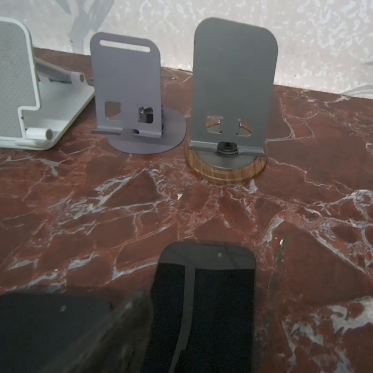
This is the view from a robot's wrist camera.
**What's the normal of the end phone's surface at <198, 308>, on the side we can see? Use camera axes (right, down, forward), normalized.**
(-0.12, -0.62, -0.78)

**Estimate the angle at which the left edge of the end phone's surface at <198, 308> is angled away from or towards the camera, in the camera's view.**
Away by 5°.

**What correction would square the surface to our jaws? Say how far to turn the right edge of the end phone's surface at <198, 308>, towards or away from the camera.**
Turn it towards the camera by 7°.

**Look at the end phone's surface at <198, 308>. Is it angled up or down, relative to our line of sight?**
Up.

